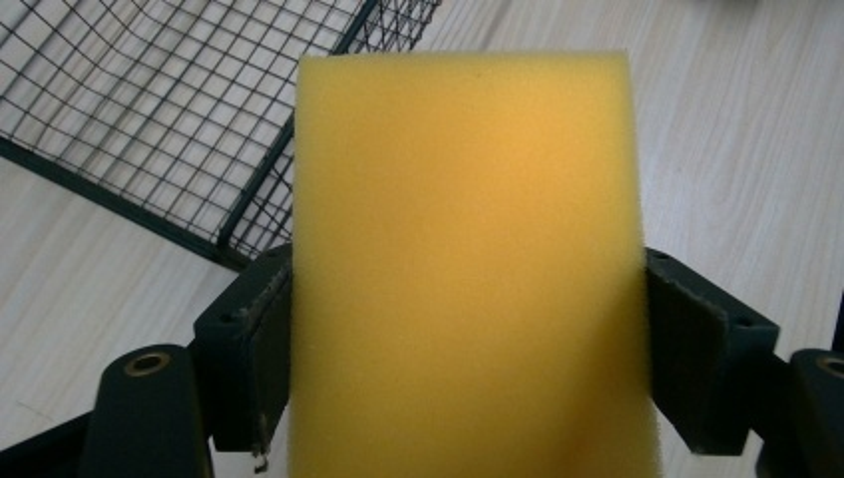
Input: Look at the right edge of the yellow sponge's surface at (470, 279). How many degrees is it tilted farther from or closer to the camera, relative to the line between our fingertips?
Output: 0°
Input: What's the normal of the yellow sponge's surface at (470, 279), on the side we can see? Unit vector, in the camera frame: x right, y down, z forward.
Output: [0.01, -0.08, -1.00]
